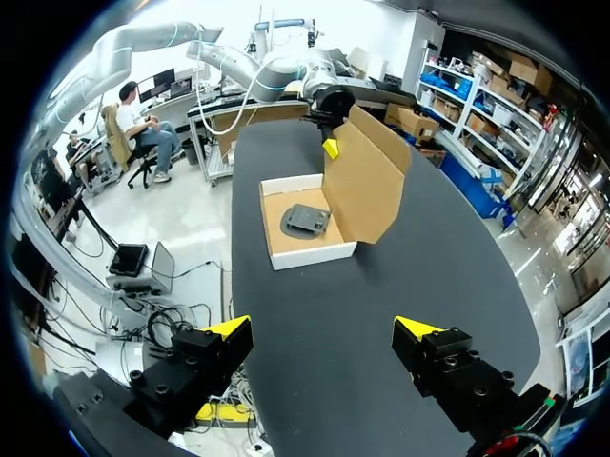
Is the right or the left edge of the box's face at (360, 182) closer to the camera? the right edge
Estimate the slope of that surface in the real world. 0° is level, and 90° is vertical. 77°
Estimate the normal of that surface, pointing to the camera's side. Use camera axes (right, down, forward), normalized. (-0.93, 0.01, -0.36)
